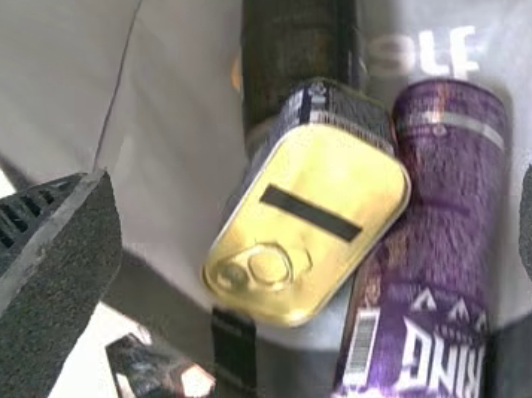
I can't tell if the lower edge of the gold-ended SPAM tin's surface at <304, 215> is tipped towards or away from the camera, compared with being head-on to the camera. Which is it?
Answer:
Away from the camera.
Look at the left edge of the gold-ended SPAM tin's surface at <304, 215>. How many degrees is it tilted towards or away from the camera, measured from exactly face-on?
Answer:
Away from the camera by 3 degrees.
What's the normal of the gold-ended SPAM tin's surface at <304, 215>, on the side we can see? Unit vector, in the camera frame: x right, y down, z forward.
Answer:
x=-0.10, y=0.57, z=-0.81
